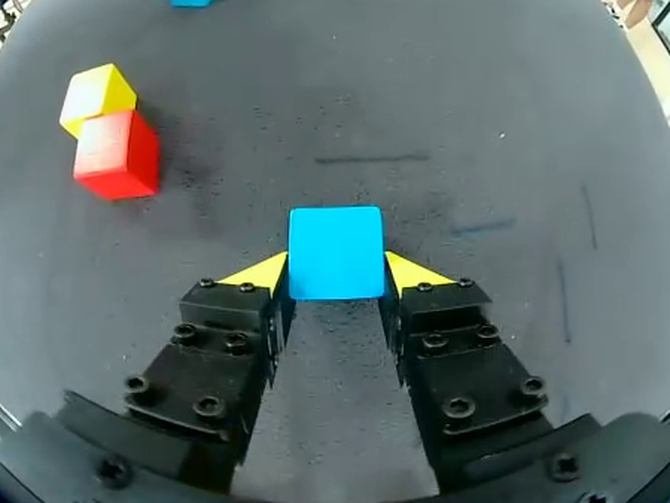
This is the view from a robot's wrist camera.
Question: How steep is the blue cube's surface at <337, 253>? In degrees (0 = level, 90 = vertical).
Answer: 5°

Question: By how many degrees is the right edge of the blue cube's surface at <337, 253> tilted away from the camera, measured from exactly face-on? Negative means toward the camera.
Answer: -2

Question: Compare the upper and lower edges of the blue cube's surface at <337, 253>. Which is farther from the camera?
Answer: The upper edge

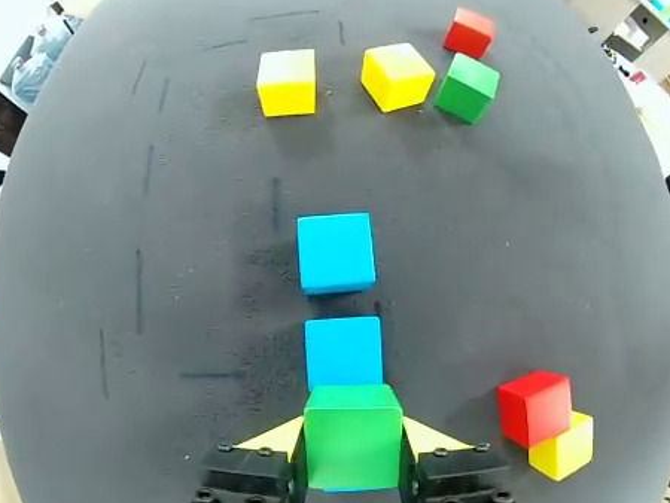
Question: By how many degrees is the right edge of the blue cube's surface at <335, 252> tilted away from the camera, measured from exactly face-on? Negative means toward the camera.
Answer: 0

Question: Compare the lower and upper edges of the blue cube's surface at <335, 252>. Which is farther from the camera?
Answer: The upper edge

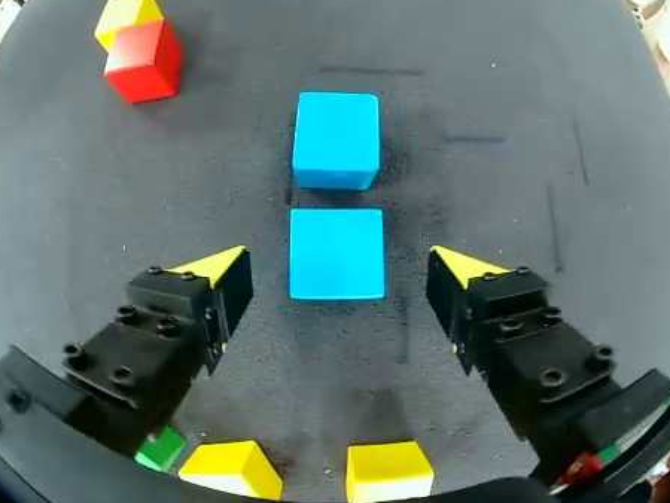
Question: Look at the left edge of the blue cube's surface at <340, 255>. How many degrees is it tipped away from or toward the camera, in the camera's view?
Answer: Toward the camera by 3°

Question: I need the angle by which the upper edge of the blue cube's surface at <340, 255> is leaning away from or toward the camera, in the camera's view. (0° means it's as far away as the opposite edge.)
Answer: Toward the camera by 1°

